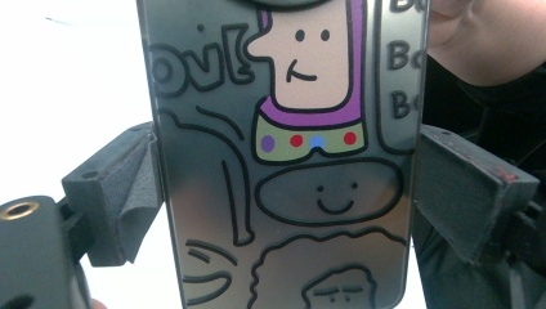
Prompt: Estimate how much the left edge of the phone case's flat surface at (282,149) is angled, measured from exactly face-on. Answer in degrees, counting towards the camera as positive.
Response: 7

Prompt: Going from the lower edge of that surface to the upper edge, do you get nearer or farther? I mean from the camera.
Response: nearer

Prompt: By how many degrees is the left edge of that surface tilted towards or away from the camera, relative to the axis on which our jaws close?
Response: 5 degrees towards the camera

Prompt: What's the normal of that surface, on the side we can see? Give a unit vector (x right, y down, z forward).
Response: (0.09, 0.24, -0.97)

